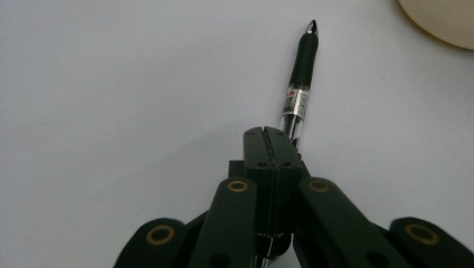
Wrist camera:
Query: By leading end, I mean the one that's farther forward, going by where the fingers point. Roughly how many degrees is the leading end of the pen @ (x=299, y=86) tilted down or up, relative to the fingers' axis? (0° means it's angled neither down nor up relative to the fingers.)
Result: 52 degrees up
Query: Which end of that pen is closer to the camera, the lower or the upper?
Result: lower
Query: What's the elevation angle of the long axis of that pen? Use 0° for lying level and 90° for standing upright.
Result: 3 degrees
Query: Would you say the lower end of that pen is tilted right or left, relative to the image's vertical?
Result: left
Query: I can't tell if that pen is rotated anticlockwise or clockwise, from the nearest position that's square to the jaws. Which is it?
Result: clockwise
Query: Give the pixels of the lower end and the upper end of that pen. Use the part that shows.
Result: (x=287, y=146) and (x=312, y=20)
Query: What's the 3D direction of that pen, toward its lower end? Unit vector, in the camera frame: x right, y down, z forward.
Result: [-0.26, 0.91, -0.33]
